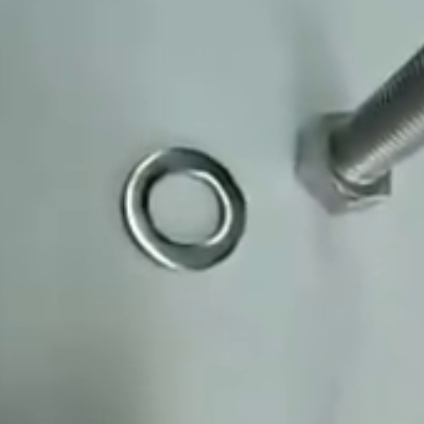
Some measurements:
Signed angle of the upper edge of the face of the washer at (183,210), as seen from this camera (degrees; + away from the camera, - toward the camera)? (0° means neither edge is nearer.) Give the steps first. Normal (right, down, forward): (0.30, -0.32, -0.90)
Result: 19
